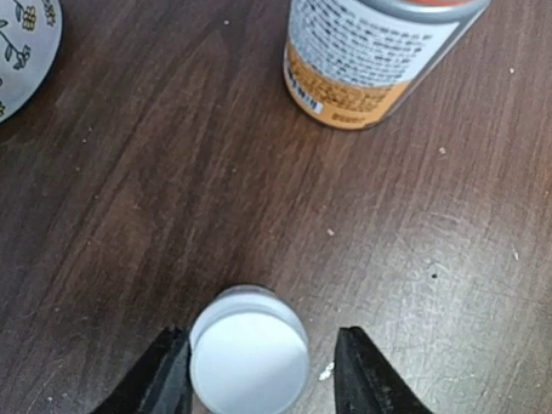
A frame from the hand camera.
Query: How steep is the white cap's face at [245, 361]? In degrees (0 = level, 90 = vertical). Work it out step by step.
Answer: Normal (right, down, forward): (0.08, -0.16, -0.98)
Up: (0.06, -0.12, -0.99)
Result: 2 degrees
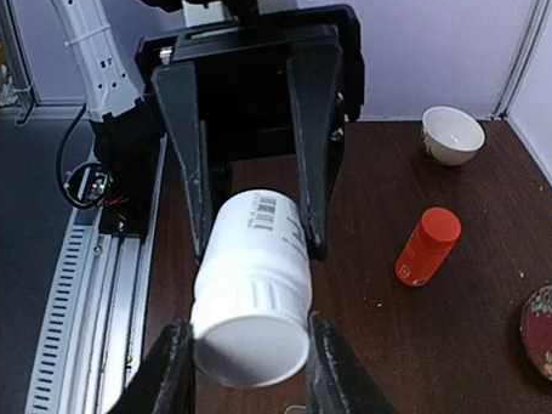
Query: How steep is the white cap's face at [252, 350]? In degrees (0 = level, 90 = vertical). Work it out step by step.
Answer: Normal (right, down, forward): (0.10, 0.44, -0.89)
Up: (0.09, -0.63, -0.77)
Result: 65 degrees
